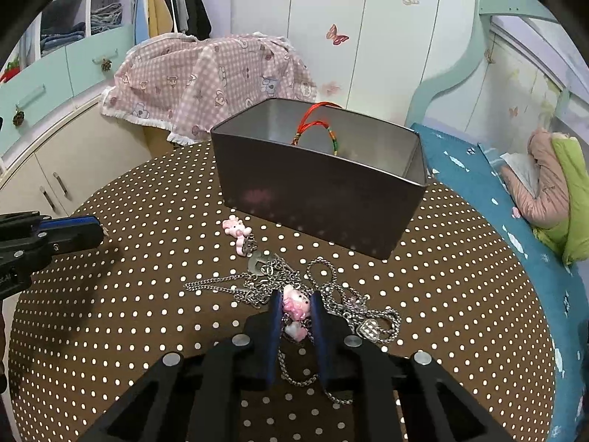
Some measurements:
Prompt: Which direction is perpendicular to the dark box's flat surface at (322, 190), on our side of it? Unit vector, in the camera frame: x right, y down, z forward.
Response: x=-0.38, y=0.66, z=-0.65

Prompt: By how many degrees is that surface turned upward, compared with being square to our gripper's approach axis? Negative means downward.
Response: -36

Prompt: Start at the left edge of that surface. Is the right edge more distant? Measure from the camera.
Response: nope

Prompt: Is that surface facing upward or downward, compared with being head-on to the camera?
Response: down

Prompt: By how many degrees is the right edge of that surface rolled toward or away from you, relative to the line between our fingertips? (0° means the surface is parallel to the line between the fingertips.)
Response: 22° toward

